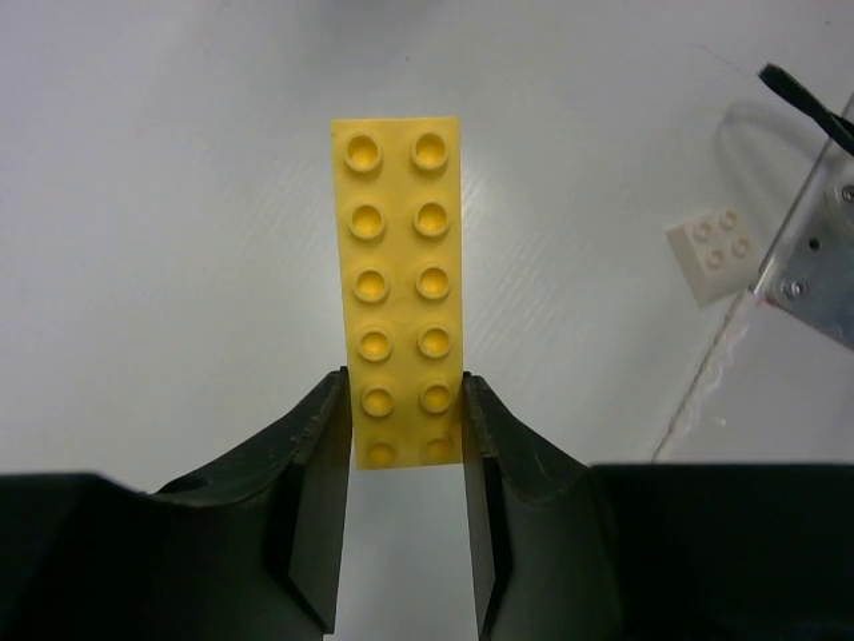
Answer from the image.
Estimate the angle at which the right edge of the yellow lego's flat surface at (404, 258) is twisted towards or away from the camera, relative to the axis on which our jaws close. 2° away.
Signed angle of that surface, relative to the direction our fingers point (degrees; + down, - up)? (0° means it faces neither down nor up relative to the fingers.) -38
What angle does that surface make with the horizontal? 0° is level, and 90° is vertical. 16°.
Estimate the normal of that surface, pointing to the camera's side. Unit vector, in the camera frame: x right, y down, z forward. x=0.04, y=0.20, z=-0.98
